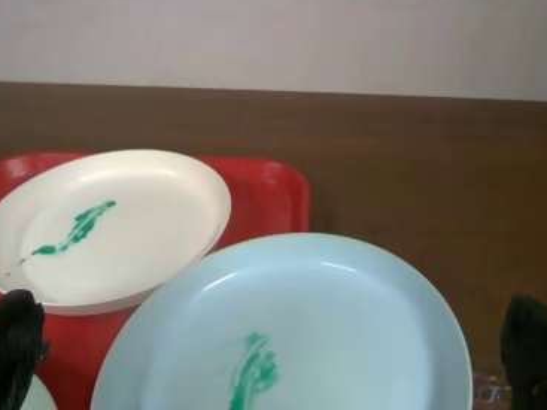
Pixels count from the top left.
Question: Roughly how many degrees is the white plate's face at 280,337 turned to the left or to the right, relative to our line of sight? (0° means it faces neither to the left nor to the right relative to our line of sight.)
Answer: 4° left

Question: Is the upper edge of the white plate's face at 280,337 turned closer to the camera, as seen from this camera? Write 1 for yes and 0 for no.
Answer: 0

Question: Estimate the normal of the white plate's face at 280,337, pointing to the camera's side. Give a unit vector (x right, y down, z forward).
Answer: x=-0.07, y=-0.76, z=-0.65

